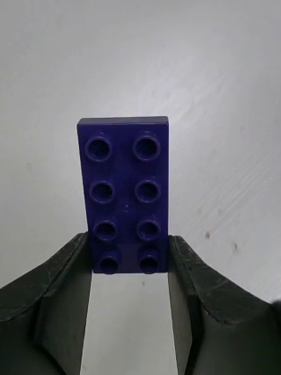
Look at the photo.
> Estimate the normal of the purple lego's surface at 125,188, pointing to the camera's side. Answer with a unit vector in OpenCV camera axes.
x=0.03, y=0.40, z=-0.92
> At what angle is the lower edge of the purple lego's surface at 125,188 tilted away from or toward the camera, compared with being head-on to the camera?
24° away.
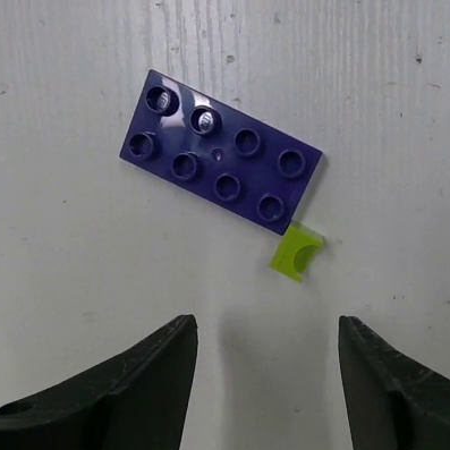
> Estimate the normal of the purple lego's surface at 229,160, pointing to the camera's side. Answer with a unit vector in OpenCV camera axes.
x=-0.21, y=0.14, z=-0.97
